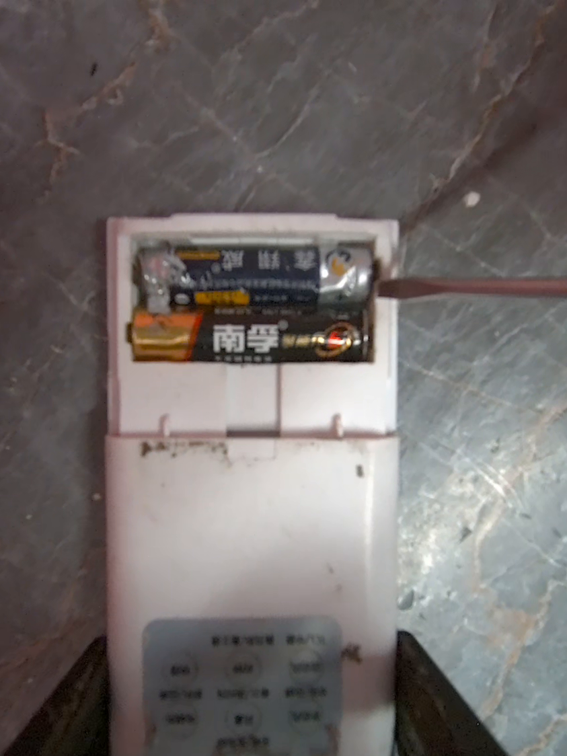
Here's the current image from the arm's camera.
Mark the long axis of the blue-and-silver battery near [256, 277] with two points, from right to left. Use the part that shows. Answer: [374, 277] and [138, 278]
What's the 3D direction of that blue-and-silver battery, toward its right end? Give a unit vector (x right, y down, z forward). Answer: [0.99, -0.01, 0.11]
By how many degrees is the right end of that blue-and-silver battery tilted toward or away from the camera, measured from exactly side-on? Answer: Away from the camera by 3°.
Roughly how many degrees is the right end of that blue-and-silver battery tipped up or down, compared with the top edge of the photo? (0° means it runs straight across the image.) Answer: 0°.
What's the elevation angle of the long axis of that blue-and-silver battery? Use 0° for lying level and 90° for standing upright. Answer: 1°.
